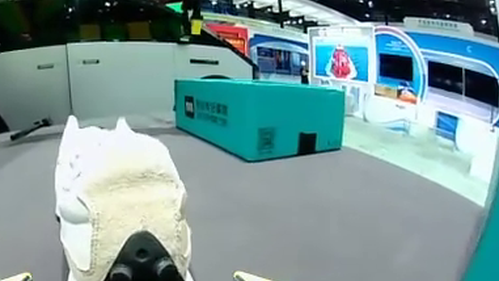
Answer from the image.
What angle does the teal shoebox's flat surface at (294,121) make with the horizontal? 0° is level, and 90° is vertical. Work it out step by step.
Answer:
Normal (right, down, forward): (0.59, 0.20, -0.79)
Up: (0.06, -0.98, -0.21)
Result: 89 degrees
